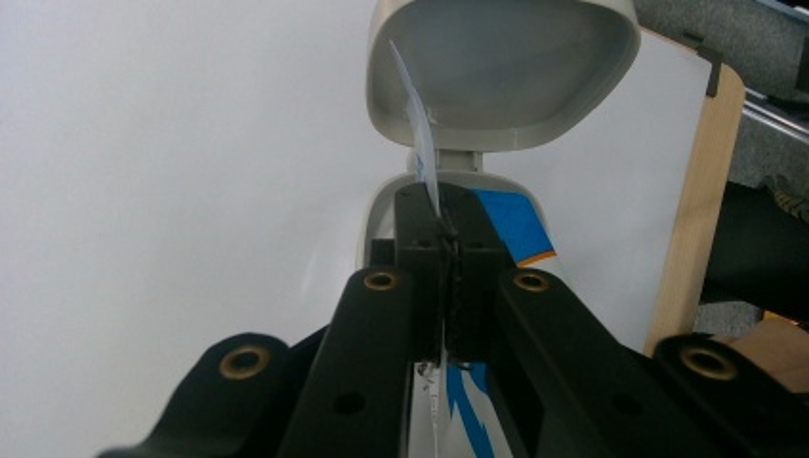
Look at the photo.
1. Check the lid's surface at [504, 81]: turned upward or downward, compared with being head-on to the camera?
Downward
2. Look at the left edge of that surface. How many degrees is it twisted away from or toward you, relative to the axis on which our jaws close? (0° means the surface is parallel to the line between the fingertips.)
0 degrees
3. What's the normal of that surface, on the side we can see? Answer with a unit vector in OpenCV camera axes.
[0.00, 0.96, -0.29]
